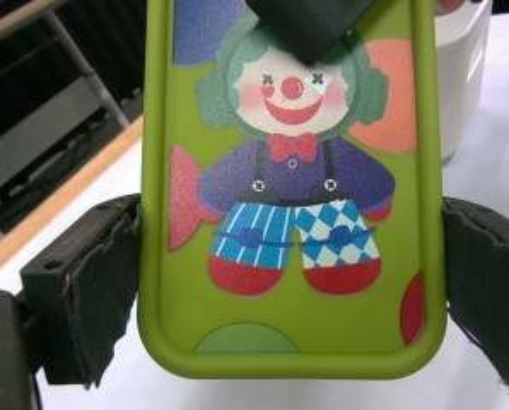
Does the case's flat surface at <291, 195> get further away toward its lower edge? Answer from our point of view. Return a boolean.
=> False
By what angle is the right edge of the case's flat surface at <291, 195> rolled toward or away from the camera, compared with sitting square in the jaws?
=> Toward the camera by 1°
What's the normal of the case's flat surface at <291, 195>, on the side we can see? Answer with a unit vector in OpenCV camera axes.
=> (-0.01, -0.17, -0.99)
